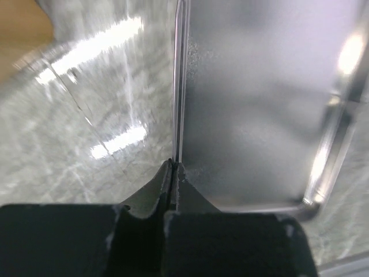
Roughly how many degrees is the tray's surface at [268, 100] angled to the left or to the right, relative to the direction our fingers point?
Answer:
right by 5 deg
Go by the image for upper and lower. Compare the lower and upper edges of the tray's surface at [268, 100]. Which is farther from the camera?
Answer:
lower
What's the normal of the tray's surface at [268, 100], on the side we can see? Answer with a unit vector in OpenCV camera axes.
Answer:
[0.06, 0.40, -0.91]
